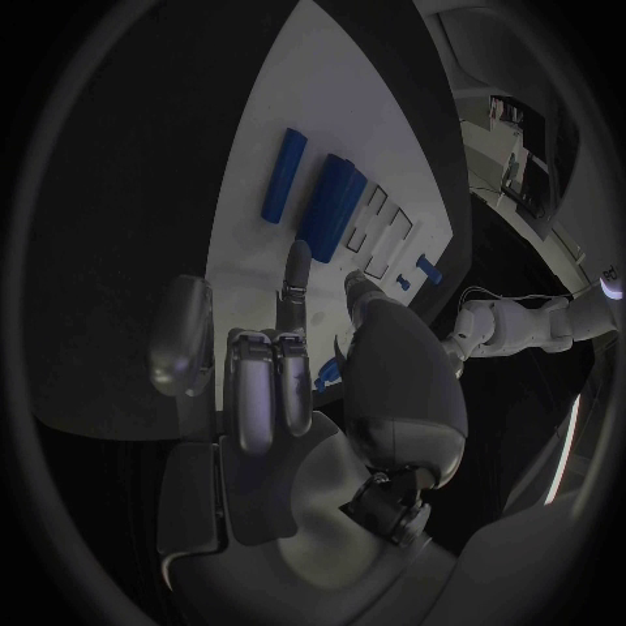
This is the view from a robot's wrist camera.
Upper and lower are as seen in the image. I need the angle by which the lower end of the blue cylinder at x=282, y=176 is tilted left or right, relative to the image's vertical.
Left by 17°

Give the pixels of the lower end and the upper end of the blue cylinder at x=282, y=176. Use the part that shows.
x=269, y=221 and x=297, y=131

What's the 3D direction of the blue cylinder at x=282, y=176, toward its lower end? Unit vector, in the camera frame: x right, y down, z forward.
[-0.41, 0.72, 0.57]

